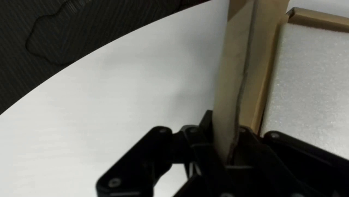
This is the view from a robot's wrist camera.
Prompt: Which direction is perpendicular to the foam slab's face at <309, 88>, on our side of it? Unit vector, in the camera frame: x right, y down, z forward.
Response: [-0.08, 0.02, -1.00]

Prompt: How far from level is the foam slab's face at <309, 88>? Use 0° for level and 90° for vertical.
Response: 3°

